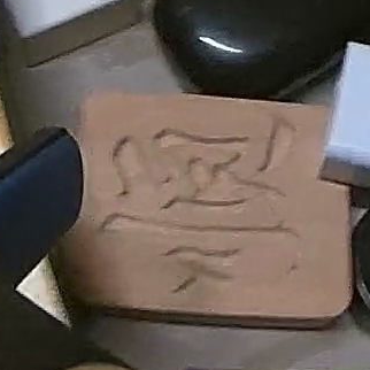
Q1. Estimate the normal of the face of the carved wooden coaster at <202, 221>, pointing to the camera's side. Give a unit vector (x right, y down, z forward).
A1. x=0.09, y=-0.33, z=-0.94

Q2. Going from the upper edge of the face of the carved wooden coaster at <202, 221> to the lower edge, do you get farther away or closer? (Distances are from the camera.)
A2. Closer

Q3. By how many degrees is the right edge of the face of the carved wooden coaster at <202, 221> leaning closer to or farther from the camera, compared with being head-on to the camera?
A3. Farther from the camera by 7 degrees

